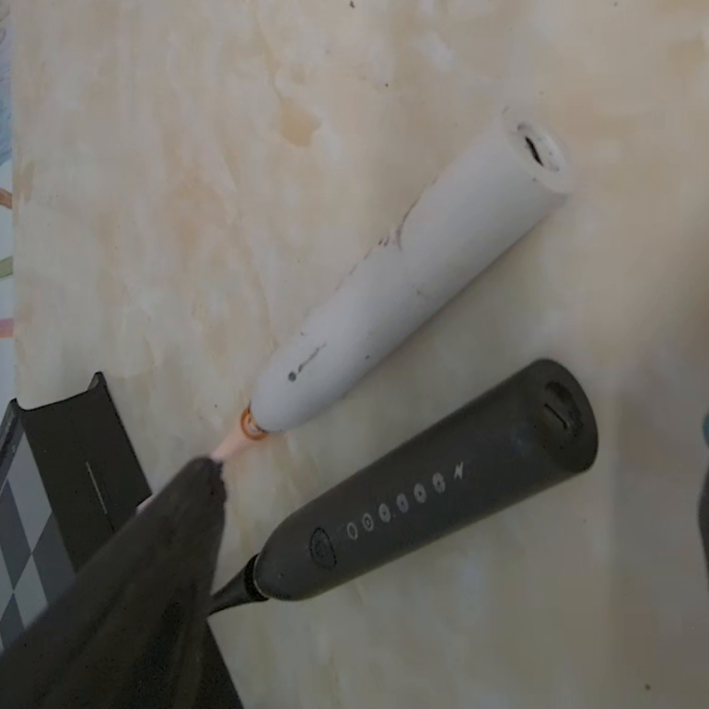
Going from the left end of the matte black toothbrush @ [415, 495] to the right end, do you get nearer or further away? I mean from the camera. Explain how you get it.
Ends: right [587, 397]; left [212, 611]
Axis, left to right (right, down, forward): (0.57, -0.40, -0.72)
Result: Nearer.
